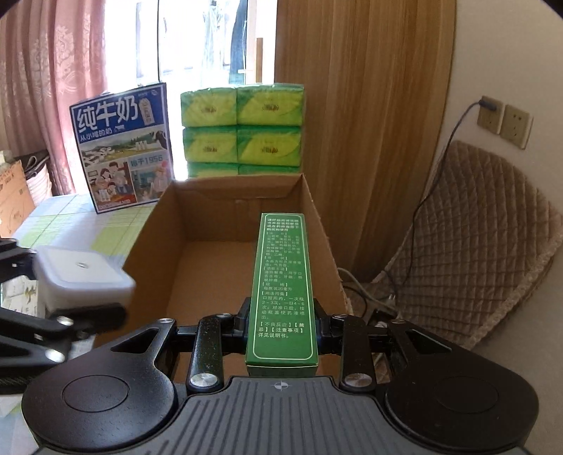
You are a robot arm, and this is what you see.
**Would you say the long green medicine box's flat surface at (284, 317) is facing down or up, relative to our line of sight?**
up

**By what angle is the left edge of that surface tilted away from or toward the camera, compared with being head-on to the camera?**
toward the camera by 2°

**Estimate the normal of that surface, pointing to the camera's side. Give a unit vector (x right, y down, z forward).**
x=0.02, y=-0.81, z=-0.59

